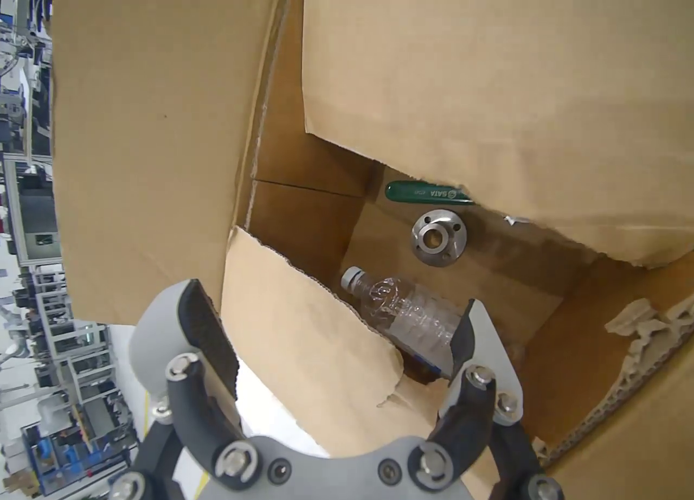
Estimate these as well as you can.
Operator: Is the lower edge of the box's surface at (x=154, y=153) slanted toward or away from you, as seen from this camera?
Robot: Away from me
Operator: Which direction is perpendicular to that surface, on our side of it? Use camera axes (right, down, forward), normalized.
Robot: x=0.26, y=0.50, z=-0.83
